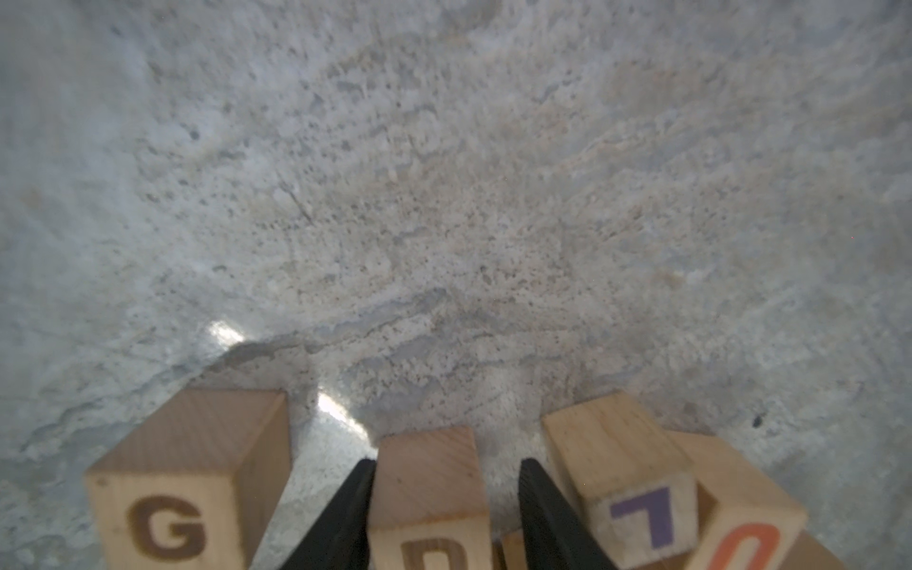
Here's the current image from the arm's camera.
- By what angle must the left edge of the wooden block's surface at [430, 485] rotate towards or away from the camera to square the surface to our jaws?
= Turn it towards the camera by 2°
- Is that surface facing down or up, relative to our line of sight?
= Up
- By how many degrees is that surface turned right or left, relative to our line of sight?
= Left by 5°
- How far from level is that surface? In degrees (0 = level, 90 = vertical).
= 90°
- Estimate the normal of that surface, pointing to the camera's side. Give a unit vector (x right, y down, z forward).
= (-0.03, -0.96, -0.27)
